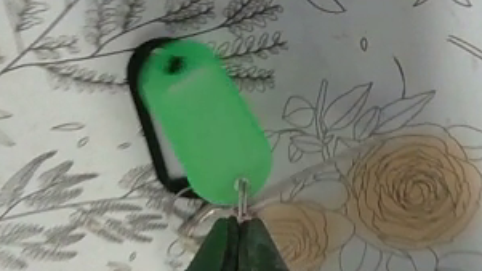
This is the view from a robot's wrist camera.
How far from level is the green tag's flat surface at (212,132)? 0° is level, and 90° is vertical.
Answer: 23°
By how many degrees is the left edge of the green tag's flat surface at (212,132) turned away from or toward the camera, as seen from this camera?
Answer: away by 6°
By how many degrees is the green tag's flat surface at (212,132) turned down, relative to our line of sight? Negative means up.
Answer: -2
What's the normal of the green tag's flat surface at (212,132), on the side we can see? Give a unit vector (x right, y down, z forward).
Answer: (-0.06, -0.04, -1.00)
